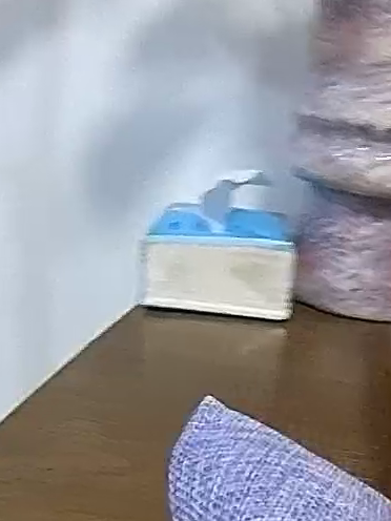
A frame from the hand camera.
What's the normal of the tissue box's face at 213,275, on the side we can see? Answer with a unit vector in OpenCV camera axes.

[-0.06, 0.20, -0.98]

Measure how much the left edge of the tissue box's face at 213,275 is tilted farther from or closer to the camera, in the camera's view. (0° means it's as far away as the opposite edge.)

3° farther

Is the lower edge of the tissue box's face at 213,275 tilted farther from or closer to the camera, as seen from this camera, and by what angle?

13° farther

